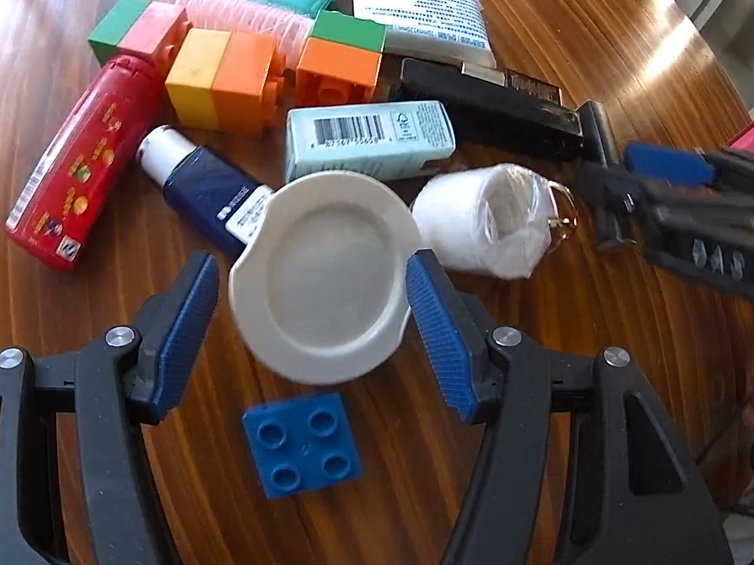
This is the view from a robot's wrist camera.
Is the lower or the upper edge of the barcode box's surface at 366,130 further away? upper
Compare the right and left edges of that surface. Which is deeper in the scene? right
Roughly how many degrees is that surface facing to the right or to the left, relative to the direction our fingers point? right by 4 degrees
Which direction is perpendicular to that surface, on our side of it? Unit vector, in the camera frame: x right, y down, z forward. (0.23, -0.12, -0.97)
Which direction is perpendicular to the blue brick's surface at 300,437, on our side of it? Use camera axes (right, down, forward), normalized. (0.18, -0.22, -0.96)
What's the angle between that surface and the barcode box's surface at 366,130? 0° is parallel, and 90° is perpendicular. 6 degrees
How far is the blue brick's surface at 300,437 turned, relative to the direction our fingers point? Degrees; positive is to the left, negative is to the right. -1
